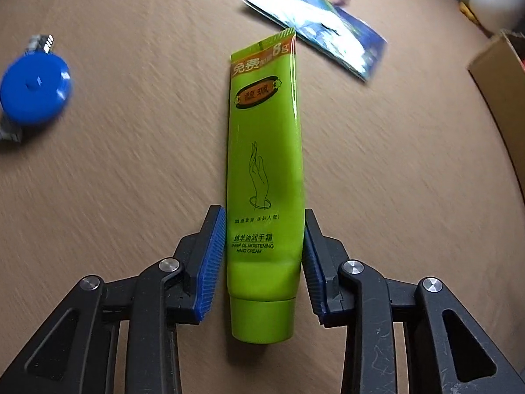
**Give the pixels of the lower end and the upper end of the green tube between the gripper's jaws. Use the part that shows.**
x=261, y=344 and x=262, y=27

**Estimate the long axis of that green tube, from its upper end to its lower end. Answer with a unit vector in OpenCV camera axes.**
[0.00, 0.98, -0.18]

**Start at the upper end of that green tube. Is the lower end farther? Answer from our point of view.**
No

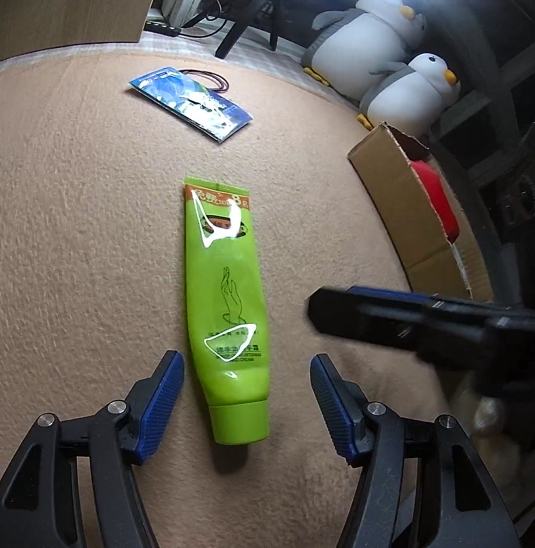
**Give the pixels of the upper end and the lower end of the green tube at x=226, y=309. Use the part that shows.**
x=211, y=174 and x=245, y=443

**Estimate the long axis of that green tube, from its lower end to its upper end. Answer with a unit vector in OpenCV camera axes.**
[-0.17, -0.90, 0.40]

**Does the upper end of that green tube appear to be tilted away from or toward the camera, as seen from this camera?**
Away from the camera

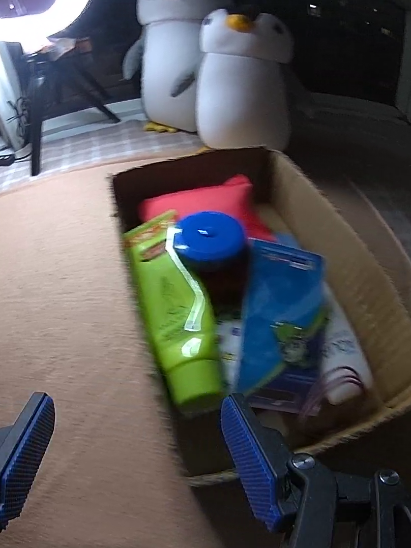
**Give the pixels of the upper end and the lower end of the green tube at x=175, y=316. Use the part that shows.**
x=140, y=221 and x=208, y=413

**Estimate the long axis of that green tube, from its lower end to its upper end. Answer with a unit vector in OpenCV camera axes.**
[-0.33, -0.65, 0.68]

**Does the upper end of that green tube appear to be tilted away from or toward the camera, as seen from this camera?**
Away from the camera

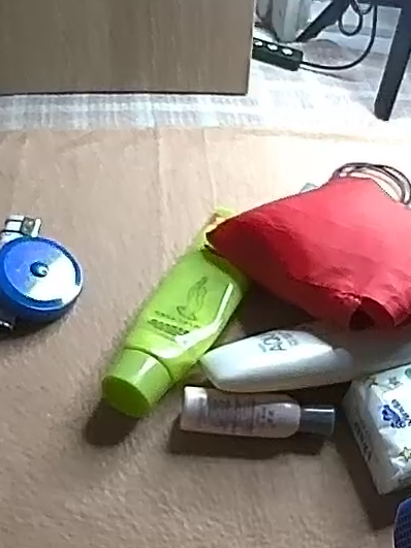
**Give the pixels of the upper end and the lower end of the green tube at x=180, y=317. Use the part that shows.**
x=241, y=221 and x=119, y=413

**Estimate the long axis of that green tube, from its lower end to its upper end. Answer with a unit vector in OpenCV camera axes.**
[0.36, -0.57, 0.74]

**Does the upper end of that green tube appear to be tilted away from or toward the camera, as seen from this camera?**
Away from the camera

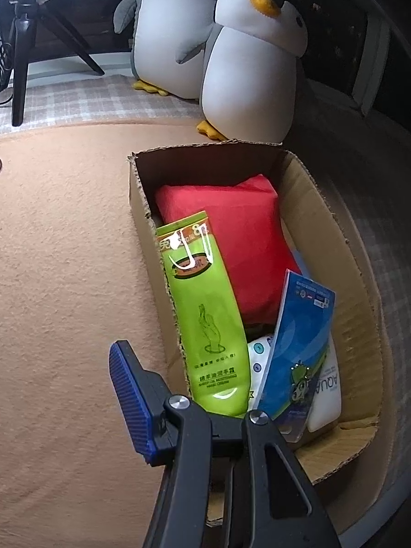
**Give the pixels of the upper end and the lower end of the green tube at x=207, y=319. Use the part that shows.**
x=179, y=219 and x=222, y=421

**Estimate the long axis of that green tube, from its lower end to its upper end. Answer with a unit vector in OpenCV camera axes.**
[-0.27, -0.87, 0.41]

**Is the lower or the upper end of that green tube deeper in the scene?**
The upper end

